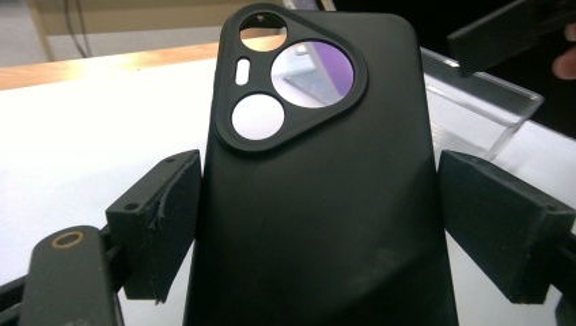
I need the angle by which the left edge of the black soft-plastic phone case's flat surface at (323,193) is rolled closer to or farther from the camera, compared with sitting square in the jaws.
0°.
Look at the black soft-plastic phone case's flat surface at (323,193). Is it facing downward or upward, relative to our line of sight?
Up.
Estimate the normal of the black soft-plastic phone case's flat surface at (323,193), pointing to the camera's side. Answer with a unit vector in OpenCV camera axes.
[0.00, -0.31, -0.95]
